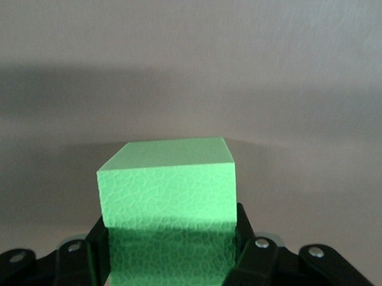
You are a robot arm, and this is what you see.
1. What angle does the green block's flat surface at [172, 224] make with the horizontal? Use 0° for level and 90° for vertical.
6 degrees
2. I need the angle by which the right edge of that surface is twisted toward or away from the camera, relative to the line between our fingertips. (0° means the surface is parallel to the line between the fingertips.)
0 degrees
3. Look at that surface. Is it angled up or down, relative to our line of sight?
Down
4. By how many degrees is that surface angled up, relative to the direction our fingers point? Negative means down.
0
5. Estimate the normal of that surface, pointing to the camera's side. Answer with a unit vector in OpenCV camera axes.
(-0.01, 0.23, -0.97)
